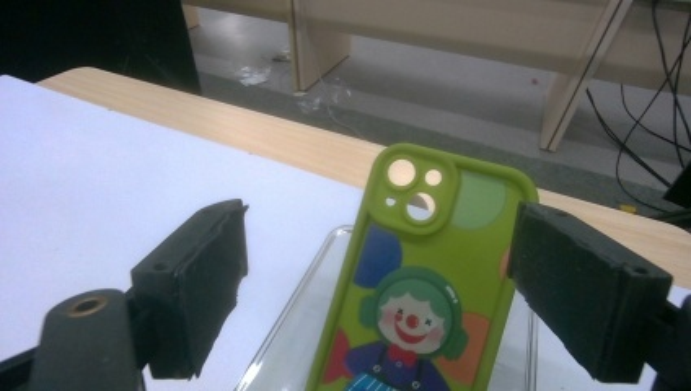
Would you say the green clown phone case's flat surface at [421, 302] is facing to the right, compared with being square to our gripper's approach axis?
No.
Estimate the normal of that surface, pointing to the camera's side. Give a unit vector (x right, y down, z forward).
[-0.24, -0.16, -0.96]
